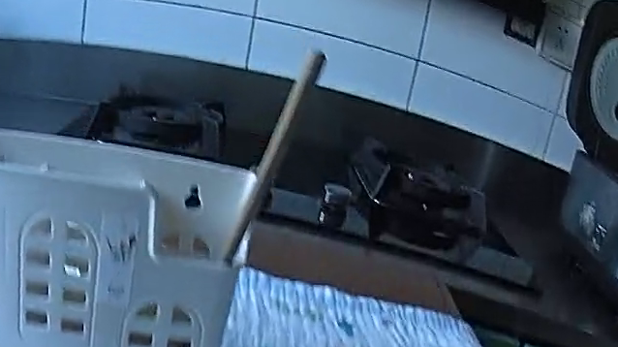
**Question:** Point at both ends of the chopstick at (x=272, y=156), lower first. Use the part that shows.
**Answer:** (x=226, y=262) and (x=316, y=50)

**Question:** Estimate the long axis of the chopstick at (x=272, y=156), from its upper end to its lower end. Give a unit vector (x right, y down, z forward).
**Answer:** [-0.36, 0.69, 0.62]

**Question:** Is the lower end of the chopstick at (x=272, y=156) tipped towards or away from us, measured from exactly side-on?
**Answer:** Away.

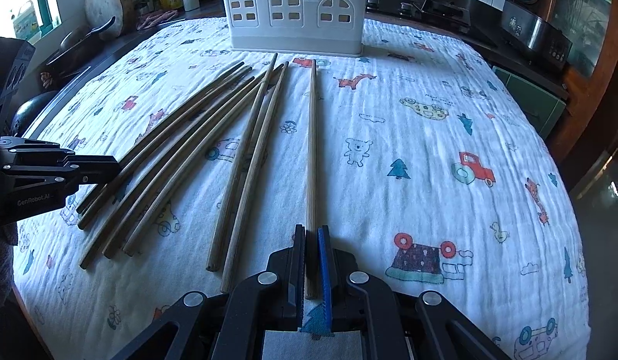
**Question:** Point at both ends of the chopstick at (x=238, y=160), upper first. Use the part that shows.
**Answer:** (x=276, y=53) and (x=211, y=271)

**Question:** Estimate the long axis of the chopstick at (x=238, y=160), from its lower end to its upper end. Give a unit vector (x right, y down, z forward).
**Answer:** [0.06, -0.82, 0.57]

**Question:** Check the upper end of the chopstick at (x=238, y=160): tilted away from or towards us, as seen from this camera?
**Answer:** Away.

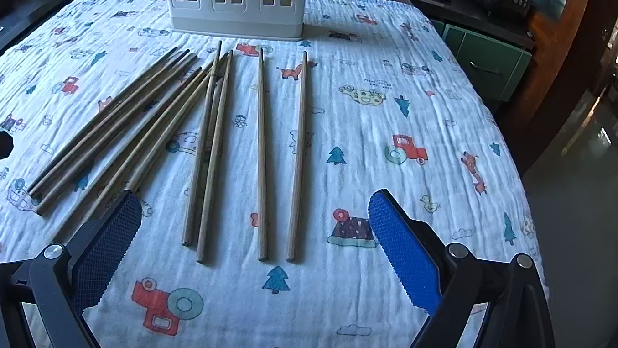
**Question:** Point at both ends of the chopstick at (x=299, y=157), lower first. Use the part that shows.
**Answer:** (x=290, y=261) and (x=304, y=51)

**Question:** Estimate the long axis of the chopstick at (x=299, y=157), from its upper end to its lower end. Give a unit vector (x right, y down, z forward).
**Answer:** [-0.03, 0.83, -0.56]

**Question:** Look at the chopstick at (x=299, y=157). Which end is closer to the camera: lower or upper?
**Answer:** Lower.

